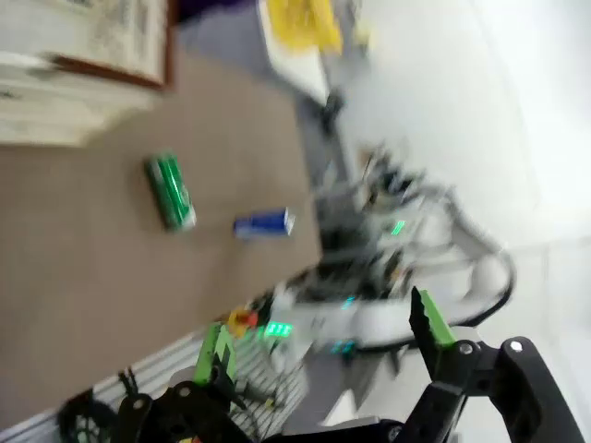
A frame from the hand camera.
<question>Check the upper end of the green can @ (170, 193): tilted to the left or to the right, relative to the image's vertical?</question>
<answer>To the left.</answer>
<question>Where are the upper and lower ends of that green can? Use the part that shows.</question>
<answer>(157, 155) and (184, 231)</answer>
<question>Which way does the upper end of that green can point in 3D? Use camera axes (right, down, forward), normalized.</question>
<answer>(-0.32, -0.93, -0.17)</answer>
